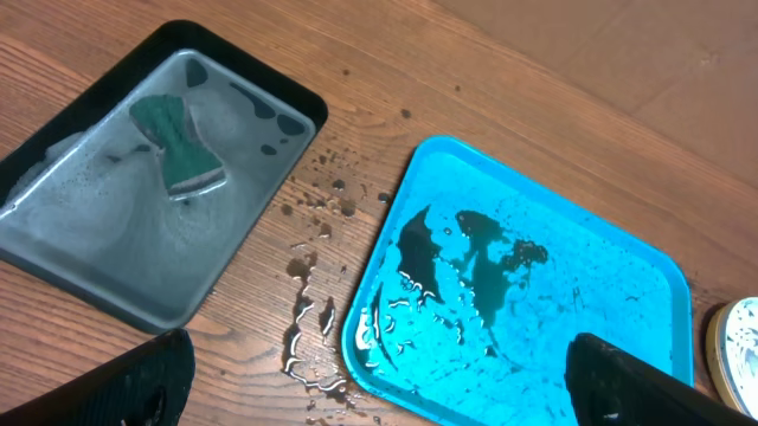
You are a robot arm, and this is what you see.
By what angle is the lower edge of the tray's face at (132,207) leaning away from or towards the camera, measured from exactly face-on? 22° towards
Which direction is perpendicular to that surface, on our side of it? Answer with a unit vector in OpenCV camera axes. (0.31, -0.36, -0.88)
